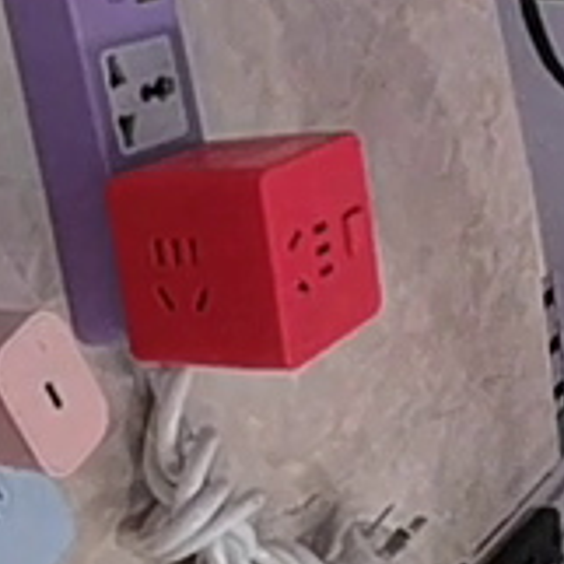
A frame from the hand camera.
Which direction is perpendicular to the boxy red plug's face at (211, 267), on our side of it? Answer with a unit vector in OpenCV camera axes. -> (-0.52, 0.30, -0.80)
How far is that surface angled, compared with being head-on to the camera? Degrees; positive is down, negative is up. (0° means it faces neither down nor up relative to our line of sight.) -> 21
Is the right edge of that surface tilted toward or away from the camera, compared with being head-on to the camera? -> Toward.
